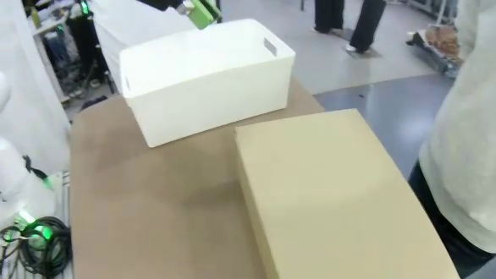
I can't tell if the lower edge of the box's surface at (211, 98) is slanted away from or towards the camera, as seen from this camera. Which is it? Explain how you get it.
Normal (right, down, forward): [0.37, 0.68, -0.63]
Result: Away from the camera
